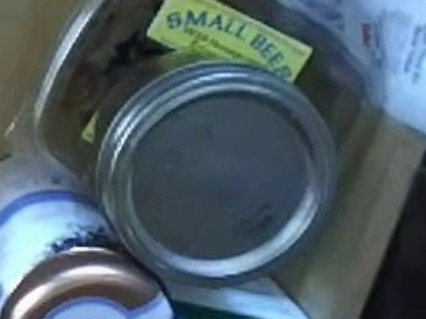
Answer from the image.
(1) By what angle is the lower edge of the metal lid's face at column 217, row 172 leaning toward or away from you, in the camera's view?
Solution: Away by 22 degrees.
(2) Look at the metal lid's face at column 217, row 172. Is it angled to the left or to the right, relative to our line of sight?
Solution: Right.
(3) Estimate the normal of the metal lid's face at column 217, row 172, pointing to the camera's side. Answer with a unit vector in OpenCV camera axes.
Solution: (0.27, 0.35, -0.90)
